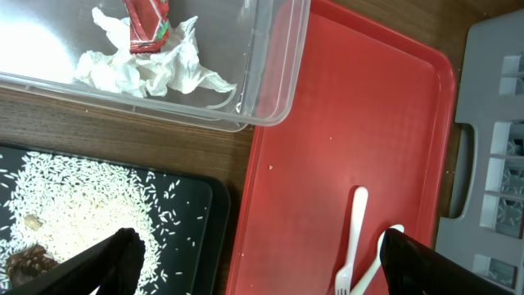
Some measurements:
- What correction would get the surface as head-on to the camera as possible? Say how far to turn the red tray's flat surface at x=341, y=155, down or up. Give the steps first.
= Normal (right, down, forward): (0.35, 0.03, -0.94)
Result: Turn it up by 4 degrees.
